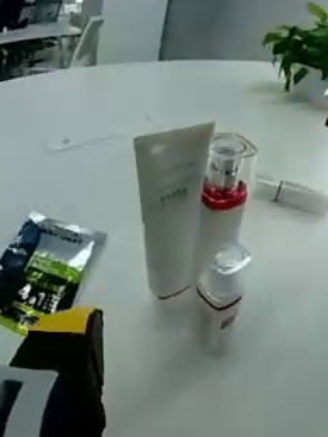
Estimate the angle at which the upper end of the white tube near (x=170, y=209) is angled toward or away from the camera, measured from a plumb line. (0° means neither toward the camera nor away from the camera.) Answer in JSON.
{"direction": "away", "degrees": 2}
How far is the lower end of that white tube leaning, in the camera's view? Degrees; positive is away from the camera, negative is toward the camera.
41
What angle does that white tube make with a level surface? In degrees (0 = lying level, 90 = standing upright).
87°
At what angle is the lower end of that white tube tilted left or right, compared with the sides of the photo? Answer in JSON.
{"direction": "left", "degrees": 1}
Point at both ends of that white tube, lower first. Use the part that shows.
(x=173, y=299) and (x=174, y=119)
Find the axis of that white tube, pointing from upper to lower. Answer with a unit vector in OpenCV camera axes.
(0.00, 0.78, 0.63)
